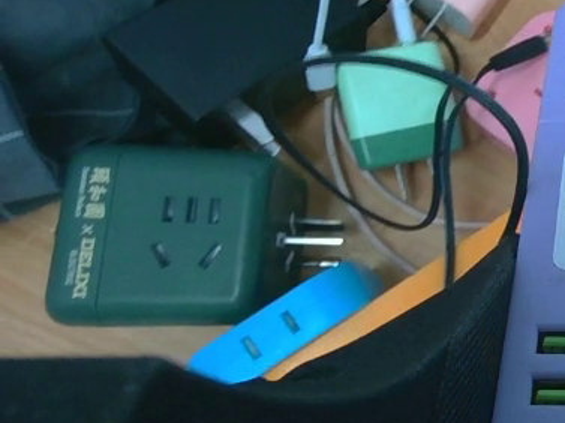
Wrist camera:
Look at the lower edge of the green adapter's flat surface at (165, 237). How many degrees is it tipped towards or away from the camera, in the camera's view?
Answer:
7° towards
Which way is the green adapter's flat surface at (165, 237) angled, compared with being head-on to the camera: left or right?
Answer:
Left
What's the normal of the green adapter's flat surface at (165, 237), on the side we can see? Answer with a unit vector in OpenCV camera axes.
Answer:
[-0.26, -0.14, -0.96]
